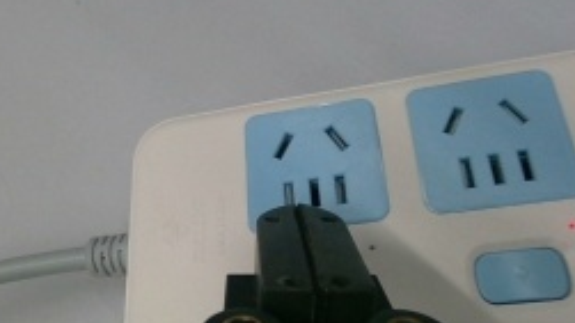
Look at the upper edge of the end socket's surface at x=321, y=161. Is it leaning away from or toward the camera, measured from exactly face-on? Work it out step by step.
Normal (right, down, forward): x=-0.18, y=-0.43, z=-0.88
Result: away
